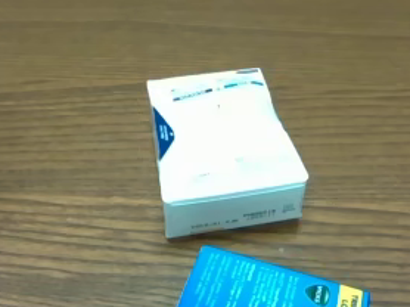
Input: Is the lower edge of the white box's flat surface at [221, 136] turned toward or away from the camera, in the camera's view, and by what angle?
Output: Toward by 46°
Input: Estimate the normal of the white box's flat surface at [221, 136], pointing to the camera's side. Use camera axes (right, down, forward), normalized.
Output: (-0.04, -0.70, -0.72)
